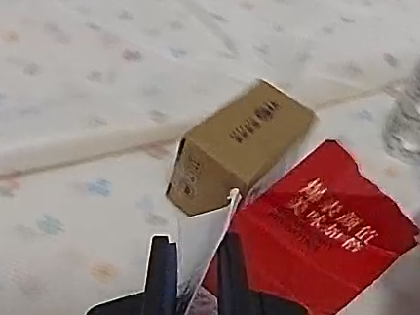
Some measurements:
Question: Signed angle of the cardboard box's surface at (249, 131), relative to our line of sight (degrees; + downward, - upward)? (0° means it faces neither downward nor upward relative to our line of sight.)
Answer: -45

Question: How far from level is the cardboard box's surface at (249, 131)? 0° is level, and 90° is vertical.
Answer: 3°

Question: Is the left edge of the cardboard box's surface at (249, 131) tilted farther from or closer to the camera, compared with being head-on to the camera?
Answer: closer

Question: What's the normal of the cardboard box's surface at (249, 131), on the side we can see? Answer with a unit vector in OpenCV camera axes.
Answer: [0.16, -0.66, -0.74]

